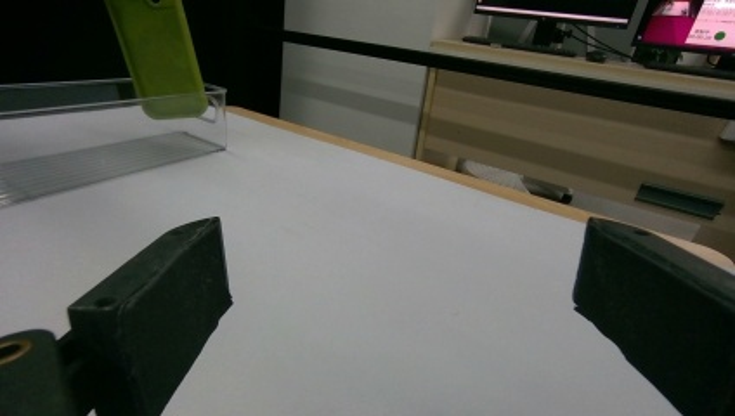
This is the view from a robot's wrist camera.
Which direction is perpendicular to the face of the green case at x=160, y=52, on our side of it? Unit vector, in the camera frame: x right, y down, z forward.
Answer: (0.24, 0.50, -0.83)
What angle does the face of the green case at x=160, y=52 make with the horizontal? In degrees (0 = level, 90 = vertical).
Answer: 87°
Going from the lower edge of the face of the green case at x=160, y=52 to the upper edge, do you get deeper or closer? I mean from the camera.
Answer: closer
